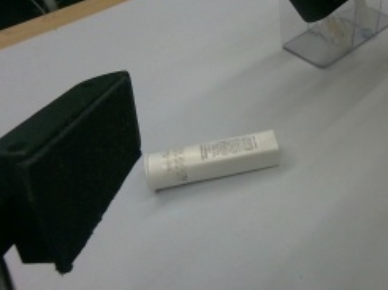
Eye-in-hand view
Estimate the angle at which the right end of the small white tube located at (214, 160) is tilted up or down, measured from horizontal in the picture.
up by 12°
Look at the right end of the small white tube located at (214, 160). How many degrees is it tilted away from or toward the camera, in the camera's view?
toward by 1°
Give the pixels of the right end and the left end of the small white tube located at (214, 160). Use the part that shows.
(278, 146) and (145, 174)
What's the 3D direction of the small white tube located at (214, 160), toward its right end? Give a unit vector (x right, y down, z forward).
(0.98, -0.18, -0.06)
